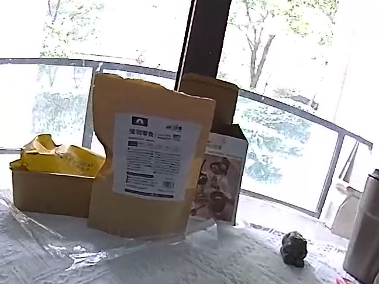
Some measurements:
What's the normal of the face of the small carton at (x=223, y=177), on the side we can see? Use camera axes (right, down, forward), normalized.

x=0.24, y=0.00, z=-0.97

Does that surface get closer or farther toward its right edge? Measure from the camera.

farther

